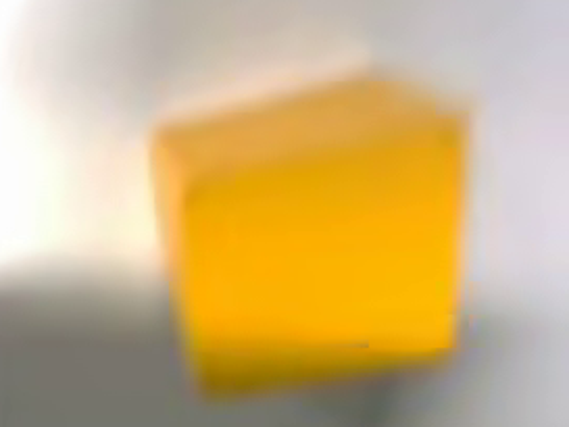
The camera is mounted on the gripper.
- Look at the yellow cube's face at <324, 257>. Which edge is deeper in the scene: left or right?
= right
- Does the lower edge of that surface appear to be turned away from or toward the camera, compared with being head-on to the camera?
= away
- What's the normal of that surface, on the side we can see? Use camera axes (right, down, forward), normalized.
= x=0.22, y=0.32, z=-0.92
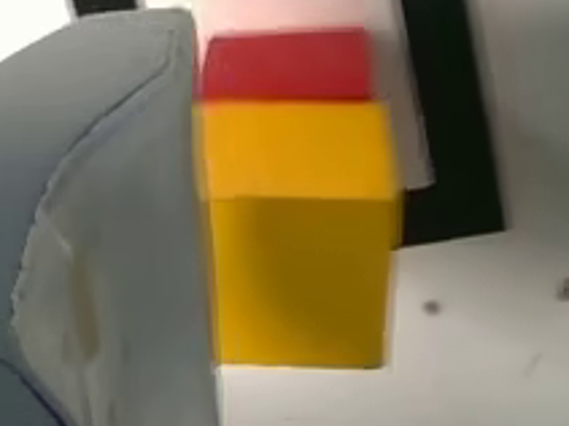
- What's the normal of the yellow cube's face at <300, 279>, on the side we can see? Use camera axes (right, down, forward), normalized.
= x=-0.06, y=0.54, z=-0.84
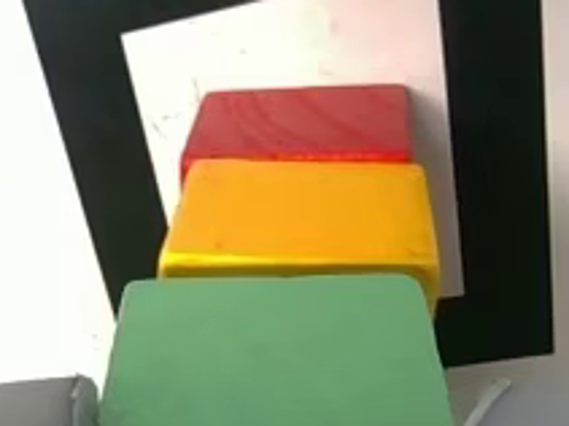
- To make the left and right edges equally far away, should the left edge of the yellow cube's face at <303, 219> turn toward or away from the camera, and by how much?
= turn it 3° away from the camera
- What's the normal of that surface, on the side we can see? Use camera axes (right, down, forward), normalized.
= x=0.02, y=-0.91, z=-0.41
